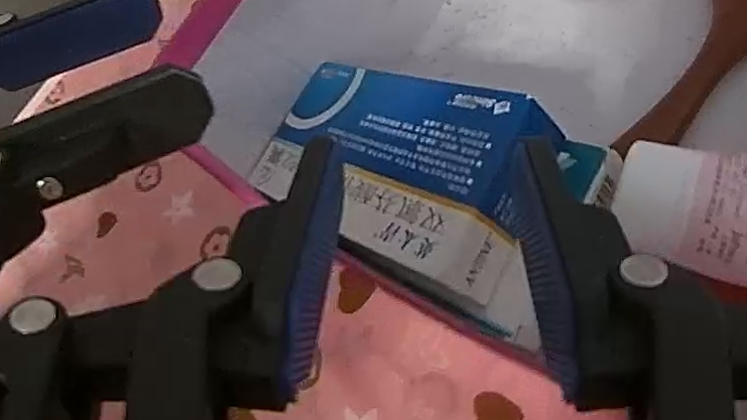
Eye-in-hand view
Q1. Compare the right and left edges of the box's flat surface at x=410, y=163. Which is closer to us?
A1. Right

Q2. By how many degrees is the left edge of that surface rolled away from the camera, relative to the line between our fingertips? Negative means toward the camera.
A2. 34

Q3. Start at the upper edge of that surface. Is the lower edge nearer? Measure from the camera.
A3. Yes

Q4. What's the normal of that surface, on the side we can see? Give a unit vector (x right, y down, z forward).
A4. x=-0.60, y=-0.43, z=-0.68

